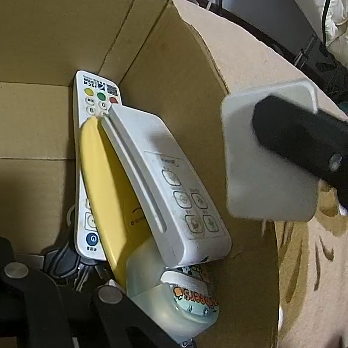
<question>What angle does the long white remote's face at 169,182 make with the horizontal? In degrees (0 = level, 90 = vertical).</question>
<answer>20°.</answer>
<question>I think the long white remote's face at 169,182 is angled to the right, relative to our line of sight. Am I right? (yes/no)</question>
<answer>Yes.</answer>
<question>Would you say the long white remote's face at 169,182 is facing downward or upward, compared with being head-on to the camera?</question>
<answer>Up.</answer>
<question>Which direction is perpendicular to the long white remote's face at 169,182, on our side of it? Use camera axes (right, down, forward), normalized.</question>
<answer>x=0.55, y=-0.68, z=-0.49</answer>
